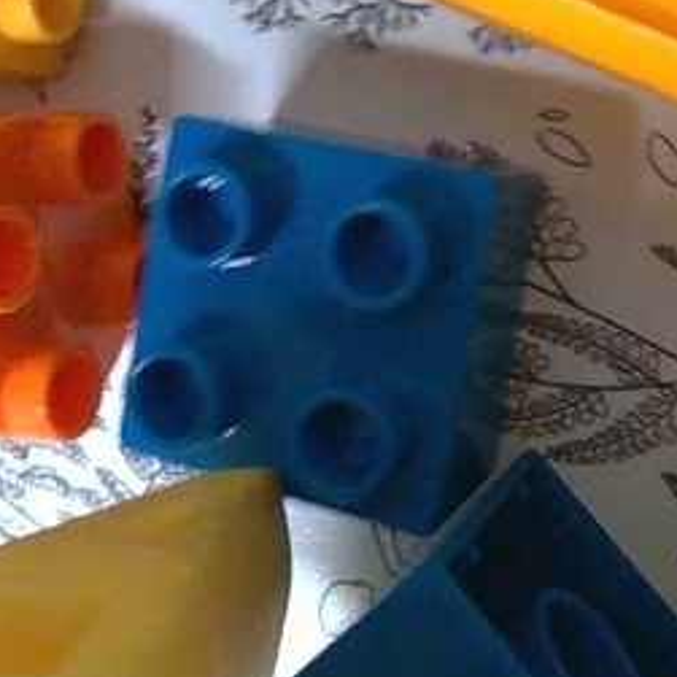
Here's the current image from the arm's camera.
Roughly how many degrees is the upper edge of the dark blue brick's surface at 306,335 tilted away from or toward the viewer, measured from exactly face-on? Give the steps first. Normal (right, down, forward): [-0.34, 0.11, -0.93]
Result: toward by 6 deg
